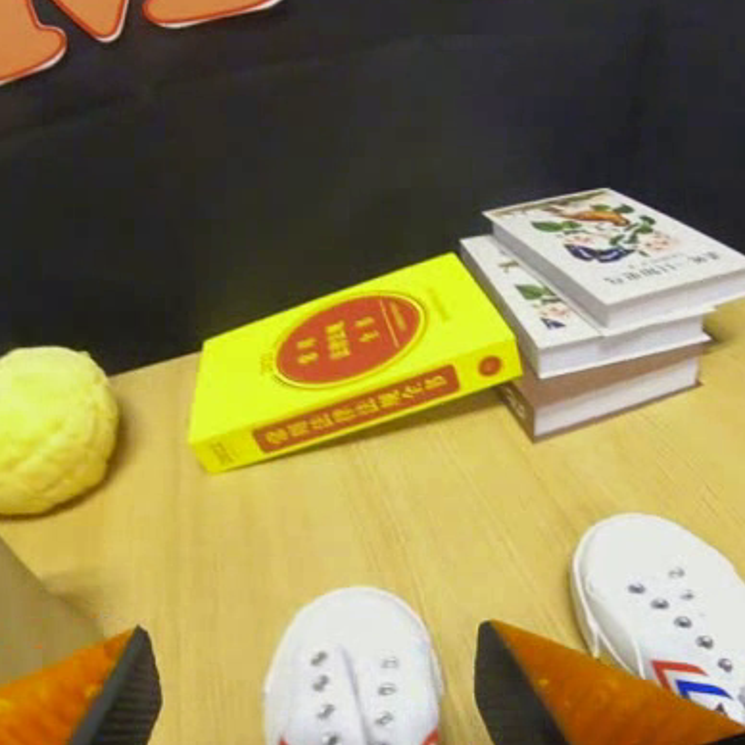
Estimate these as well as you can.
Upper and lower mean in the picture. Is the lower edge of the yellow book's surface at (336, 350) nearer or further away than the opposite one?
Nearer.
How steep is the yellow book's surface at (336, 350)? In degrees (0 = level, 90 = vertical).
9 degrees.
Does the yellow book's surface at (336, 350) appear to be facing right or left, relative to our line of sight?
Left.
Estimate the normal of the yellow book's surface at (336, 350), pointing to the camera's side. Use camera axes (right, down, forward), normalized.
(-0.30, -0.75, -0.58)
